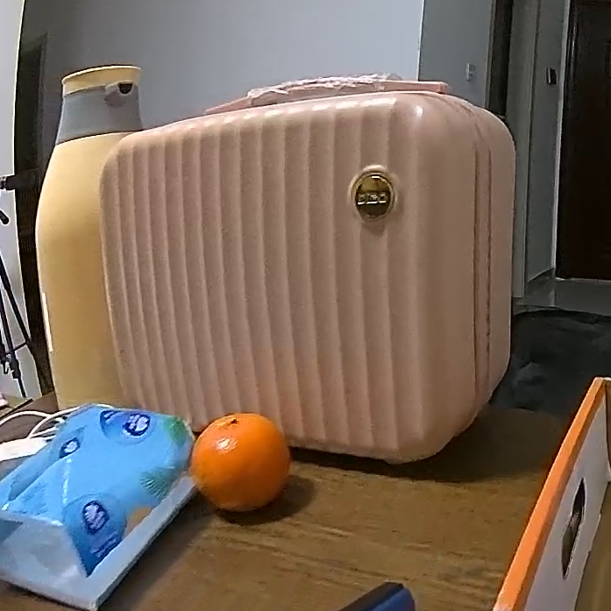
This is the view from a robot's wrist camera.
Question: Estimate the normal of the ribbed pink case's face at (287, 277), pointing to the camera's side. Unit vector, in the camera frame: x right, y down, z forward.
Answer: [-0.53, 0.23, -0.81]

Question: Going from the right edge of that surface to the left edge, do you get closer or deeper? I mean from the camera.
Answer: deeper

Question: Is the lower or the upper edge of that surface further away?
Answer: the lower edge

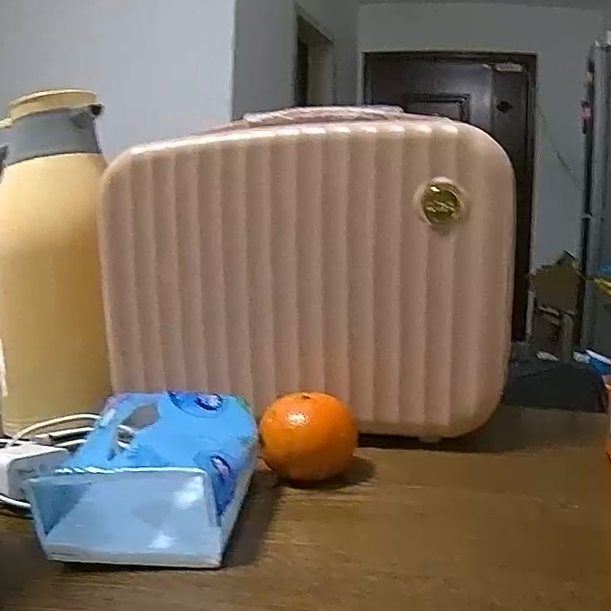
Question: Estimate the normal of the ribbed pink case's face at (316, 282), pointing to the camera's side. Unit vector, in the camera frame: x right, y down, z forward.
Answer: [-0.24, 0.14, -0.96]

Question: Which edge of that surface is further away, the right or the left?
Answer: the left edge

